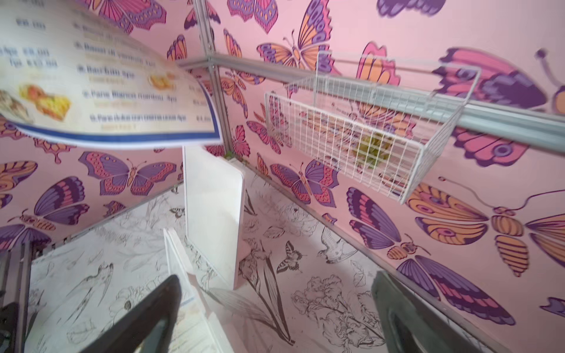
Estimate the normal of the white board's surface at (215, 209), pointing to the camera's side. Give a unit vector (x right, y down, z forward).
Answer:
[-0.63, 0.25, -0.73]
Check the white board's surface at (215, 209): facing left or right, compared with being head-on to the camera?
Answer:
Left
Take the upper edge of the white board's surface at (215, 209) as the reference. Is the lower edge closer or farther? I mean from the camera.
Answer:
Farther
